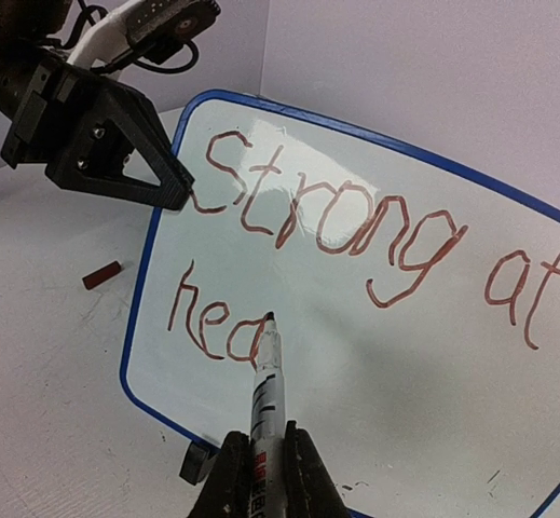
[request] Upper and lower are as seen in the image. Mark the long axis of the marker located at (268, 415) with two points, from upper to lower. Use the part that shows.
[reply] (270, 312) and (265, 517)
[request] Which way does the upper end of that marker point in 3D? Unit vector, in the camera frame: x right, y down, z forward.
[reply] [-0.01, -0.38, 0.92]
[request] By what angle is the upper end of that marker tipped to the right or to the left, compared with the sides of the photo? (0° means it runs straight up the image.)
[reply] Right by 1 degree
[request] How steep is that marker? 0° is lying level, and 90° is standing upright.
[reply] 21 degrees
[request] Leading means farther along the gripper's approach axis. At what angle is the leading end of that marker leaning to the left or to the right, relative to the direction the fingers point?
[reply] Right by 2 degrees
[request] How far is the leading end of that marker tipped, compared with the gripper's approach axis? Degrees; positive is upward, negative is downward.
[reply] -4
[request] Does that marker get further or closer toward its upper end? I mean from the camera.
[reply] Further
